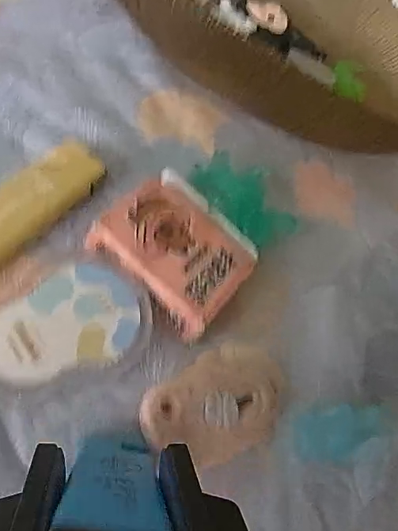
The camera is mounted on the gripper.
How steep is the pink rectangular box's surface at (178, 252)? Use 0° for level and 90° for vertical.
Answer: 0°
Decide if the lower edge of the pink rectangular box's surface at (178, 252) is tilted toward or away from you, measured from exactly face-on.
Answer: Toward me
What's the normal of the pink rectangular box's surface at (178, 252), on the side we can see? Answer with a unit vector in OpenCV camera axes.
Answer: (0.44, -0.47, -0.77)
